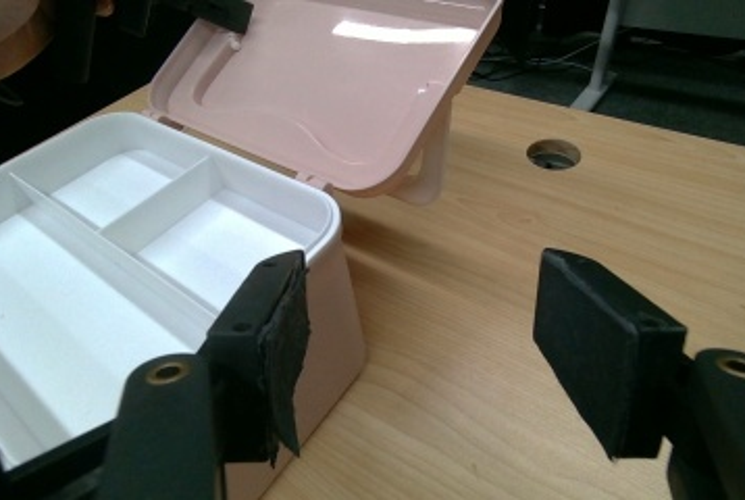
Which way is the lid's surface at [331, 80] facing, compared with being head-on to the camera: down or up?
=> up
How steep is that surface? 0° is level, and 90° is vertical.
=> 23 degrees
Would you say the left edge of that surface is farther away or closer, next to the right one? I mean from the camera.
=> farther away
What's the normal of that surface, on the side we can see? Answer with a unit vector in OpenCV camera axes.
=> x=-0.34, y=-0.36, z=-0.87
